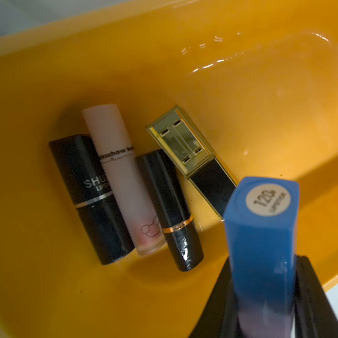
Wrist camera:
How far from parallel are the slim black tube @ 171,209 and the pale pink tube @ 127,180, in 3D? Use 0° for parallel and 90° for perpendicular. 1 deg.
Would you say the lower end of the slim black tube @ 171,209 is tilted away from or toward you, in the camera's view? Away from me.
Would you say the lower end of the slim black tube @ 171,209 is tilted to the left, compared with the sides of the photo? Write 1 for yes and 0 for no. 0
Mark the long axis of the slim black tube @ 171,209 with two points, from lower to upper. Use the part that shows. 191,269 and 152,151
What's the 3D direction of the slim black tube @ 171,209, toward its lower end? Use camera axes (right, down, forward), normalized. [0.31, 0.94, 0.11]
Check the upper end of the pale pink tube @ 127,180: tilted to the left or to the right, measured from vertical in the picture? To the left.
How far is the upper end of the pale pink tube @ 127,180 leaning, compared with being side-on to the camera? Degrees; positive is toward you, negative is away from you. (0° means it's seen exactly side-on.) 7
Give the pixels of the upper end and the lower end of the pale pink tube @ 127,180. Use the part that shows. 99,105 and 153,252
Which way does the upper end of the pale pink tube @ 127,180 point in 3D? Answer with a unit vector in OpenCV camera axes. [-0.32, -0.94, -0.12]
